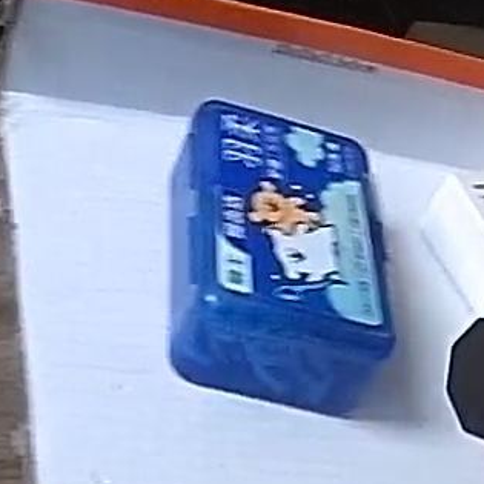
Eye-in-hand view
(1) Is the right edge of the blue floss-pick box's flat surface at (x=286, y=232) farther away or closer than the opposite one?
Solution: Farther away
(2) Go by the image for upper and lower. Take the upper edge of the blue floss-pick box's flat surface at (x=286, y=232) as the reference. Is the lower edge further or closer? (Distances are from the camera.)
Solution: Closer
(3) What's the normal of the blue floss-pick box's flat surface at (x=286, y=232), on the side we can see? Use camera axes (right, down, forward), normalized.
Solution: x=0.36, y=-0.67, z=-0.65
